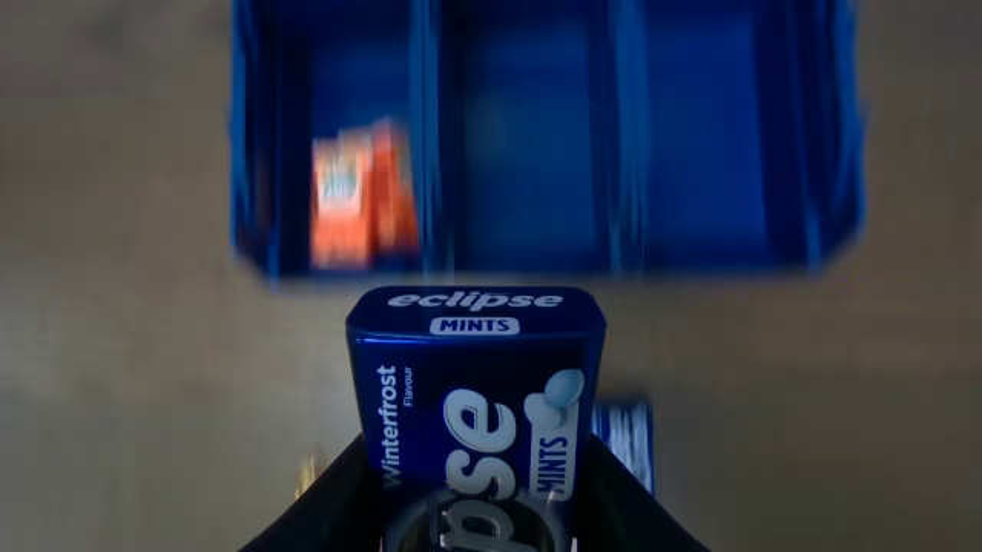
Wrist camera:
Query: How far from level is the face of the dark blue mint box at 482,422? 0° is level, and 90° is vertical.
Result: 18 deg
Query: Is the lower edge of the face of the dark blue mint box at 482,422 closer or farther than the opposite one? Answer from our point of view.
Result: farther
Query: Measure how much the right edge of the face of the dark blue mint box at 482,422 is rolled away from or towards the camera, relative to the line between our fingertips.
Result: 2 deg away
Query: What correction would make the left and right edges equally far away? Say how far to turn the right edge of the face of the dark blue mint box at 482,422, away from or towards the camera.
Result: turn it 4 deg away from the camera
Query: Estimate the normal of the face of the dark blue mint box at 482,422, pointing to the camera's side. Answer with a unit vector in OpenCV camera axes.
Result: (-0.05, 0.30, -0.95)
